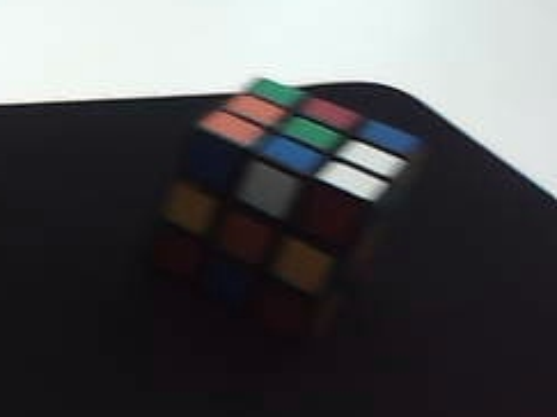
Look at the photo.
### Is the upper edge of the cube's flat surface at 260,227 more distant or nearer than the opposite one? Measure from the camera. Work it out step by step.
Normal (right, down, forward): [-0.35, 0.36, -0.86]
Result: nearer

